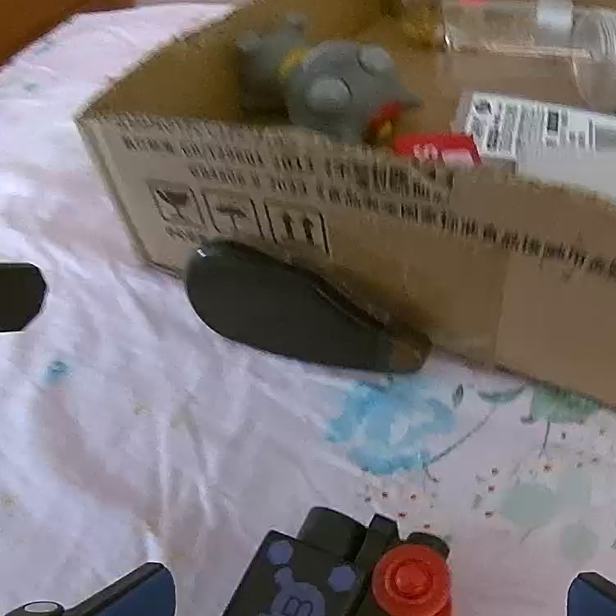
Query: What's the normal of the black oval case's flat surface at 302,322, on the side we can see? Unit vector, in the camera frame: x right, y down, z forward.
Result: [-0.43, 0.54, -0.72]
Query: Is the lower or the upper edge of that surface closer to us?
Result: upper
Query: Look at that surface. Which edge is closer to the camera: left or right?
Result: right
